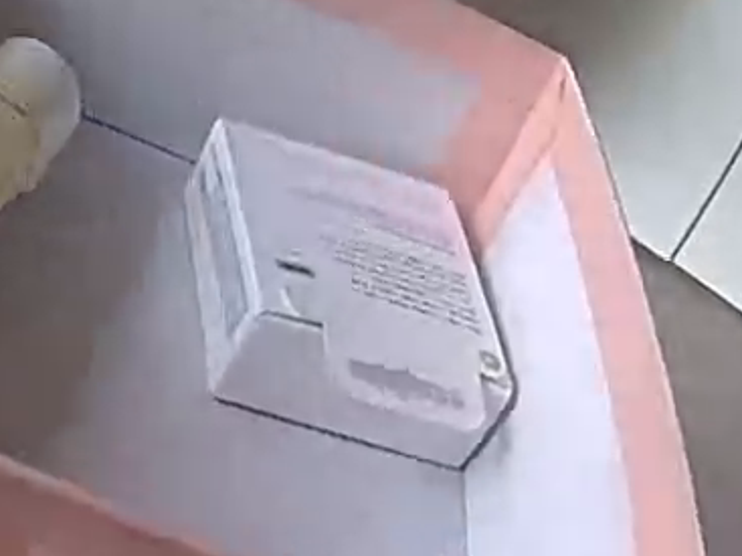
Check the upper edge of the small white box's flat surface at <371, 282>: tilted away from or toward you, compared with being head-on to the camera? Away
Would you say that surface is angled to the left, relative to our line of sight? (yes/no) No
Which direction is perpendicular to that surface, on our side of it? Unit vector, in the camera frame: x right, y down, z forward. x=0.47, y=-0.73, z=-0.50
